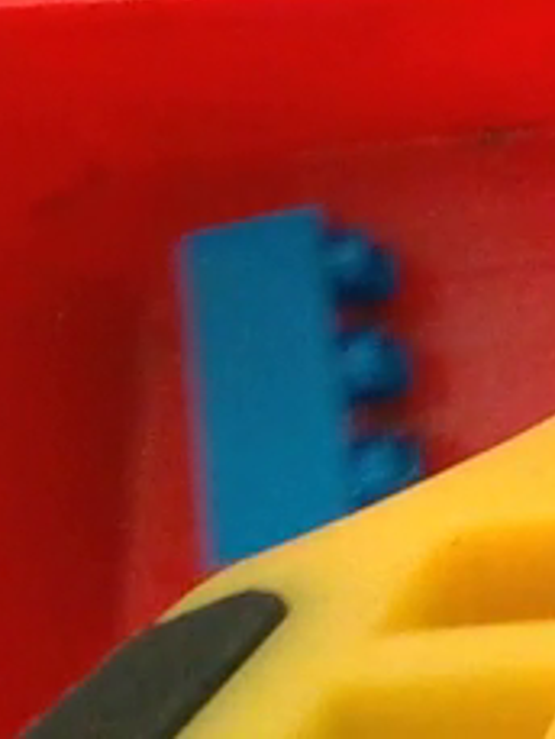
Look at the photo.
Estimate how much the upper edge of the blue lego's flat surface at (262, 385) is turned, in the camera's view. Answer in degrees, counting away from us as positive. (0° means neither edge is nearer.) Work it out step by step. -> Normal (right, down, forward): [-0.30, -0.07, -0.95]
Result: 4
